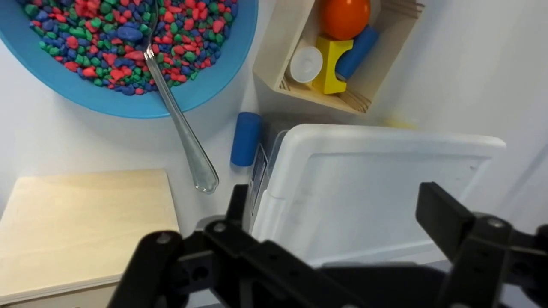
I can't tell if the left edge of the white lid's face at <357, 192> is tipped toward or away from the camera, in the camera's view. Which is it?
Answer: Toward the camera
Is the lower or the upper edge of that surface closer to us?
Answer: The upper edge
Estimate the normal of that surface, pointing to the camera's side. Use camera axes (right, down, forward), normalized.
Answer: (0.36, 0.55, -0.75)
